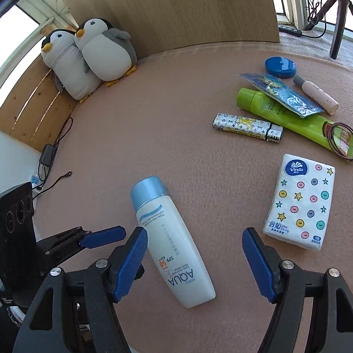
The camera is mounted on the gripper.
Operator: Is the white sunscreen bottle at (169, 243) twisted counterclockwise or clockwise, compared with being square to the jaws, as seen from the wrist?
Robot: Counterclockwise
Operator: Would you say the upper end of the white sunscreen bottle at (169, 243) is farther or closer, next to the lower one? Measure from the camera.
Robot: Farther
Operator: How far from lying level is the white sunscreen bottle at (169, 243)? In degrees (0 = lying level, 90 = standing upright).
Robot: 3°
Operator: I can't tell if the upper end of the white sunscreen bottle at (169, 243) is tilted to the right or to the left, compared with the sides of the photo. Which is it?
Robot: To the left
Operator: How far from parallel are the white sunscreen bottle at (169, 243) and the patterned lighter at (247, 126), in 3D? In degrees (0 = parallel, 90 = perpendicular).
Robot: 36°
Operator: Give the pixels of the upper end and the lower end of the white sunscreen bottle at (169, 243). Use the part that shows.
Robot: (142, 179) and (202, 304)
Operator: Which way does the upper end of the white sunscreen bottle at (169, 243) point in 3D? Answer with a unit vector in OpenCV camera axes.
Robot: [-0.41, -0.78, 0.48]
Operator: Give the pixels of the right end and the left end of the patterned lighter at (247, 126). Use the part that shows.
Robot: (281, 135) and (213, 119)
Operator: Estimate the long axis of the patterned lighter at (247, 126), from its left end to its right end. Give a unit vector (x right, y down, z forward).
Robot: [0.79, 0.30, -0.54]
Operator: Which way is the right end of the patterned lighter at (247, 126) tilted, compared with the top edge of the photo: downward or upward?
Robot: Downward
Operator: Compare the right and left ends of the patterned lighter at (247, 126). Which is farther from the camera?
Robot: The left end
